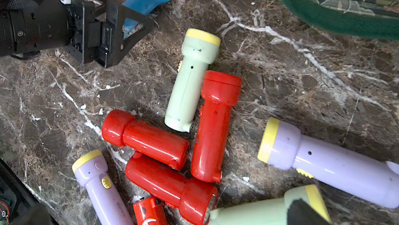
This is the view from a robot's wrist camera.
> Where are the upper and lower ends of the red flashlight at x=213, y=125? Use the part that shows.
x=223, y=73 and x=203, y=181
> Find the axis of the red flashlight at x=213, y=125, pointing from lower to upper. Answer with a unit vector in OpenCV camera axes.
[0.20, -0.97, -0.11]
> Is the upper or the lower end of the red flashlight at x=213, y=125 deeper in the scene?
lower
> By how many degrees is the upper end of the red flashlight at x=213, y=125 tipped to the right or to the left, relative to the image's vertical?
11 degrees right
